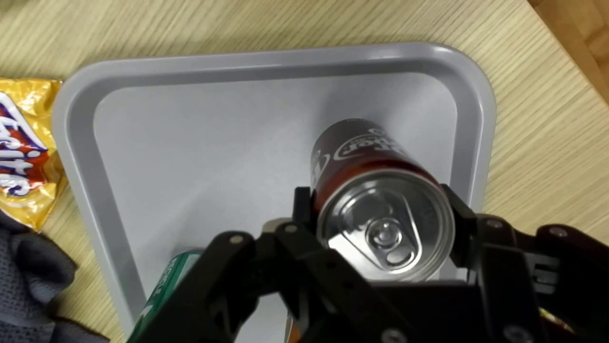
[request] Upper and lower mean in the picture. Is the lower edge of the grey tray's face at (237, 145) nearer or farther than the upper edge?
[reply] Farther.
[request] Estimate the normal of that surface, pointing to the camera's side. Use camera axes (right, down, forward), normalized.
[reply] x=-0.04, y=0.40, z=-0.92
